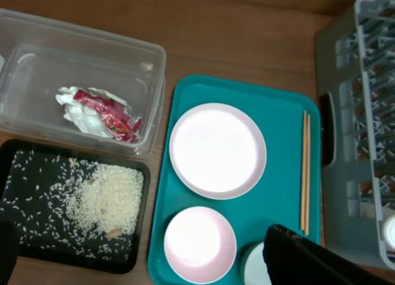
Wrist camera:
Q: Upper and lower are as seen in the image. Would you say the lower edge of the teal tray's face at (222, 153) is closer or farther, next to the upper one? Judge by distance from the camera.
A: closer
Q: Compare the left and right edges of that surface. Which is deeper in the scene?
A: right
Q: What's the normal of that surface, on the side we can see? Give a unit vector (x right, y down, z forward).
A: [0.28, -0.23, -0.93]
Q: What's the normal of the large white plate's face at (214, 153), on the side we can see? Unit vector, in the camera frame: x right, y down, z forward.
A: [0.24, -0.22, -0.95]
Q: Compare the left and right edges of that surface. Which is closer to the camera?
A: left
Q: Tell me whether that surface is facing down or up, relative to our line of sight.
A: up
